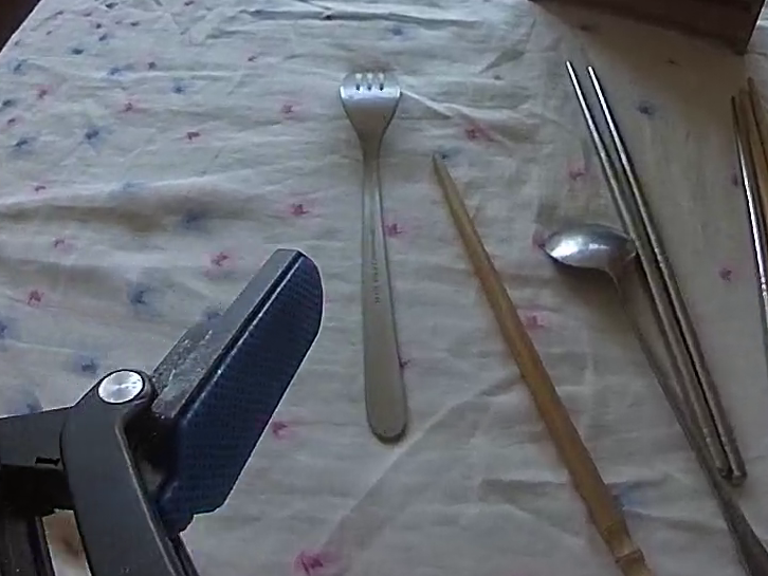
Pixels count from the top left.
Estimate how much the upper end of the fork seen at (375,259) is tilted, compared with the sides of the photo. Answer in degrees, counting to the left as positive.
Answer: 3
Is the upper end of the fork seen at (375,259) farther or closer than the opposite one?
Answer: farther
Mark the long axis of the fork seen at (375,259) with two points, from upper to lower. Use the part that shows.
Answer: (370,73) and (389,443)
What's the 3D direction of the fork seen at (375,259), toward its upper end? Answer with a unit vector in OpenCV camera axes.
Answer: x=-0.04, y=-0.86, z=0.51
